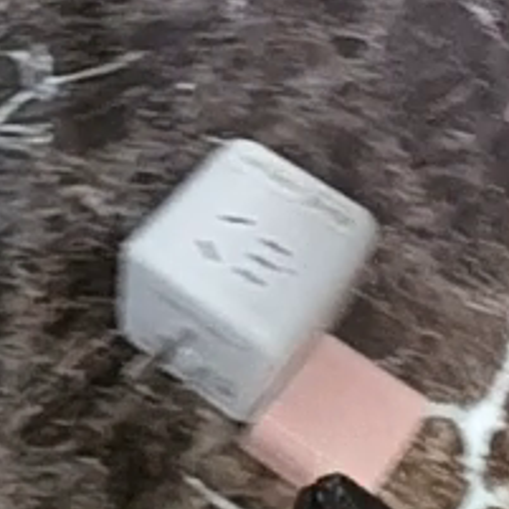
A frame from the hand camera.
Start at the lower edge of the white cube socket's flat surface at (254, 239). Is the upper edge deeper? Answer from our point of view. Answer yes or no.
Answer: yes
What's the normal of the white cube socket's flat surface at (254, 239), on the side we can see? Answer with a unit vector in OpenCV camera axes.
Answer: [0.11, -0.54, -0.84]
